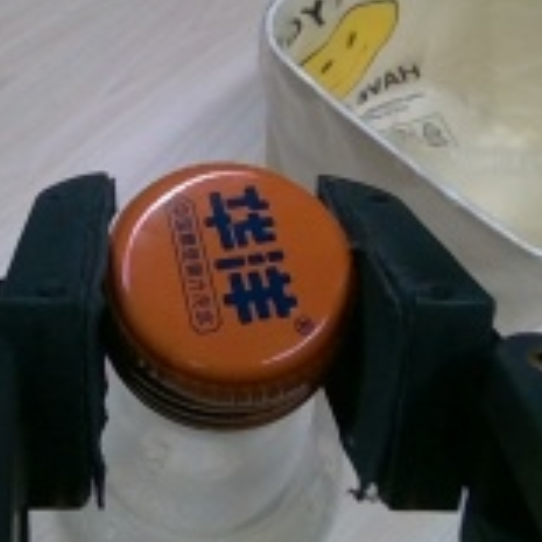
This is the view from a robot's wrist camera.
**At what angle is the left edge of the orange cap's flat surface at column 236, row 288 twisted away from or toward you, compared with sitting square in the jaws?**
0 deg

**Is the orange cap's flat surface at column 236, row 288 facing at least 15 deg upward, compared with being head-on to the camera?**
yes

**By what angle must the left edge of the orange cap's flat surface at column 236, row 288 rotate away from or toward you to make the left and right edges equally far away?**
turn it 6 deg away from me

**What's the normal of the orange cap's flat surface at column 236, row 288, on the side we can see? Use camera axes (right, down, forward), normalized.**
x=0.13, y=-0.51, z=-0.85

